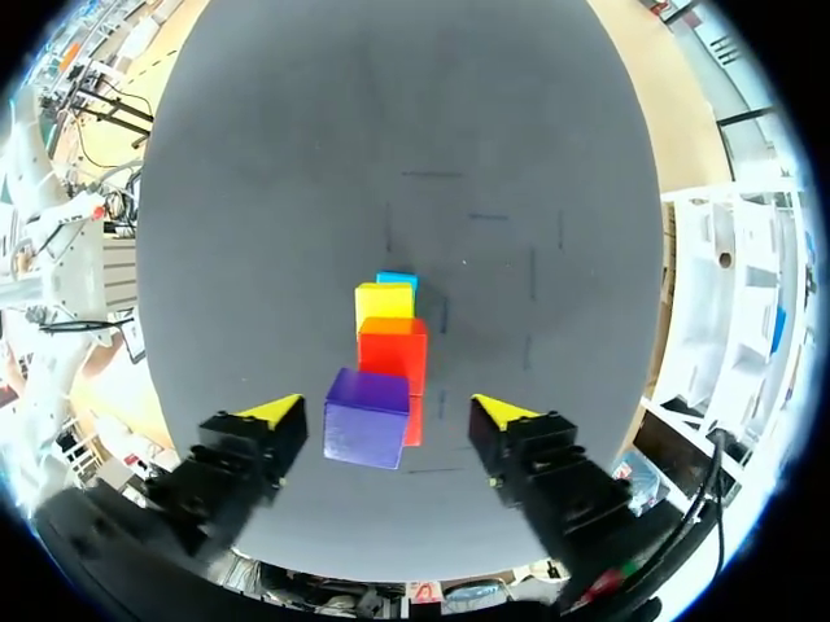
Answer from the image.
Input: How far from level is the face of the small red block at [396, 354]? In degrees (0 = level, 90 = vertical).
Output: 1°
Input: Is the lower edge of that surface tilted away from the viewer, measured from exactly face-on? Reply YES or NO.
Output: YES
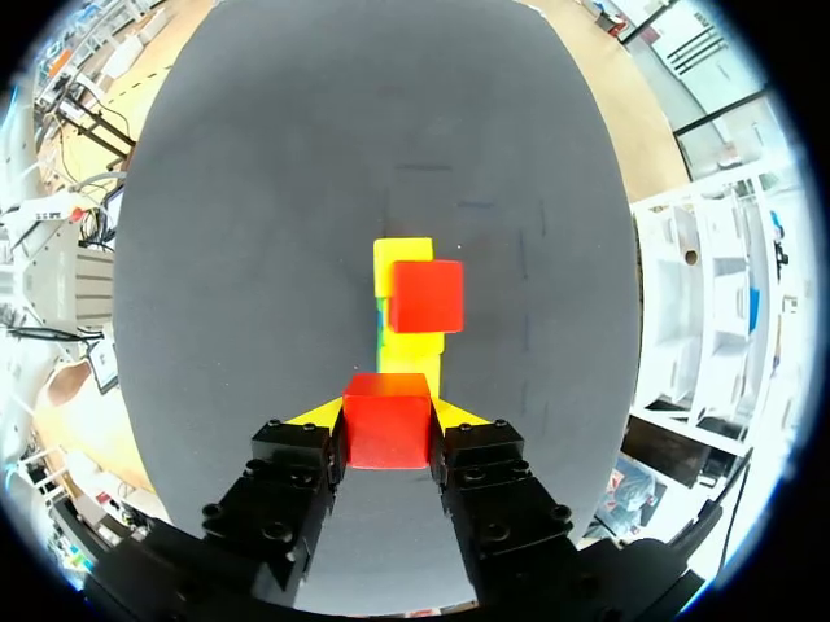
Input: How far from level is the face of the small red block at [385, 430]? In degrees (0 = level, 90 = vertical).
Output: 5°
